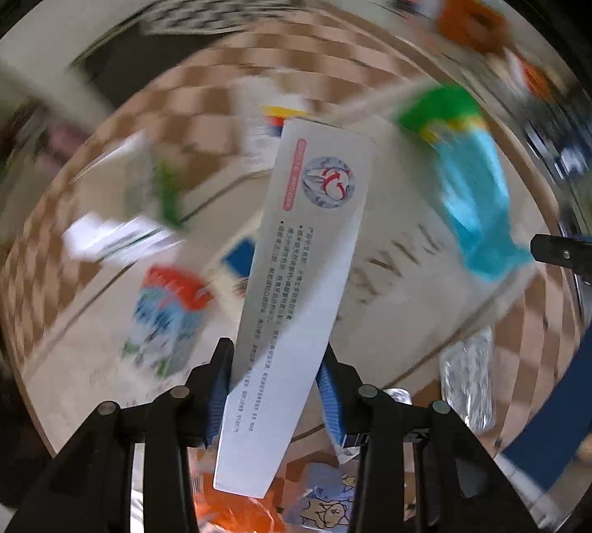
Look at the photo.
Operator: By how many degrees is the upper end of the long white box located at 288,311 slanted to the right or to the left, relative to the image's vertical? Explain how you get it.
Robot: Ends: upper 327,123; lower 240,496
Result: To the right by 13 deg
